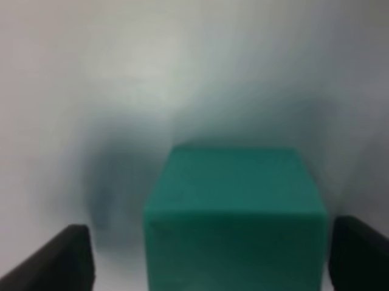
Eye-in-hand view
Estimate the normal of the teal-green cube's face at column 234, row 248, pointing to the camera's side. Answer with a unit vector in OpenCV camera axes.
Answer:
[-0.09, 0.28, -0.95]
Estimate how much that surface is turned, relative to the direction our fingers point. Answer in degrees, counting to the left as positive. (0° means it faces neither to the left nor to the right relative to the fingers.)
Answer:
6
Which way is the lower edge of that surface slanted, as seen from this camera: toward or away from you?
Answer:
away from me
